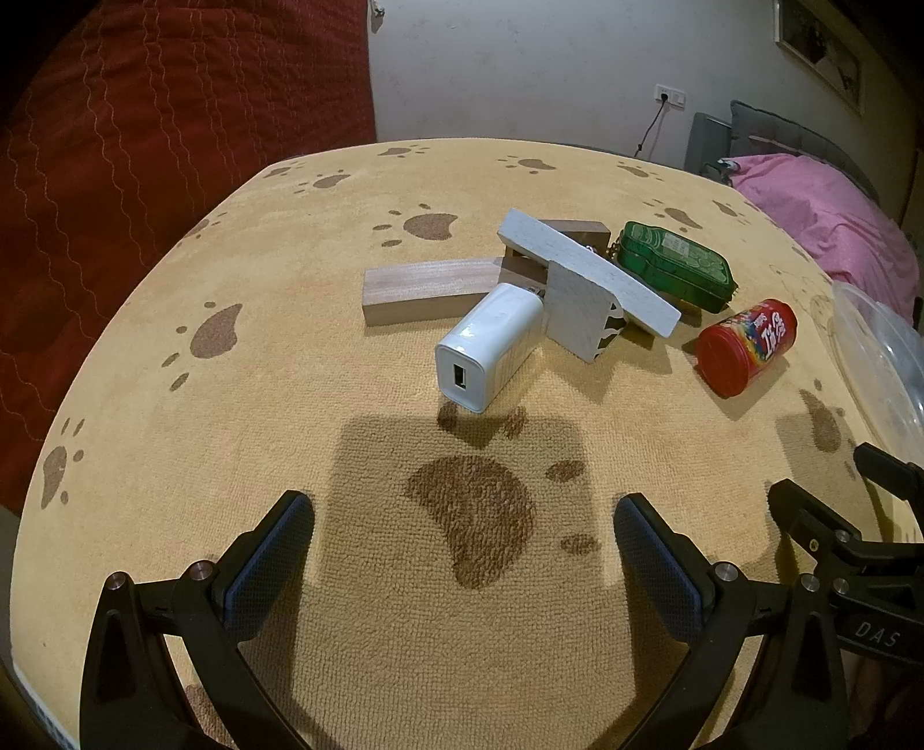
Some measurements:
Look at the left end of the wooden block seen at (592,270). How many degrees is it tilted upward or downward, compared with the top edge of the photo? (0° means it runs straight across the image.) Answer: 32° up
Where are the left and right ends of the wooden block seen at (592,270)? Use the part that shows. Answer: (503,221) and (675,327)
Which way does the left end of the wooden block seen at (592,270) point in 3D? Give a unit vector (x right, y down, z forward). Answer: x=-0.86, y=-0.51, z=0.09
